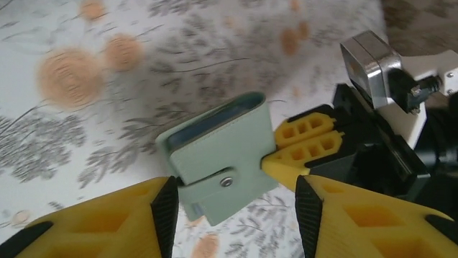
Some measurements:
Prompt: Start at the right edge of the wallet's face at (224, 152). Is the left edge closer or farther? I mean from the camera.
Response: Closer

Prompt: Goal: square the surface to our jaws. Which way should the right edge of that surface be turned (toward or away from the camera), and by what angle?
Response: Turn it 28° toward the camera

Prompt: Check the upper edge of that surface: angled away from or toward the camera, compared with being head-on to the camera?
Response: Toward the camera

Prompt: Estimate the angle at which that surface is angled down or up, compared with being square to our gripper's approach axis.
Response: 8° down

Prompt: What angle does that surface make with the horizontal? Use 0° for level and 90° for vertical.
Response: 32°

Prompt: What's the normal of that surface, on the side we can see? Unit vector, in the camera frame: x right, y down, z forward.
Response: x=0.46, y=0.59, z=-0.66

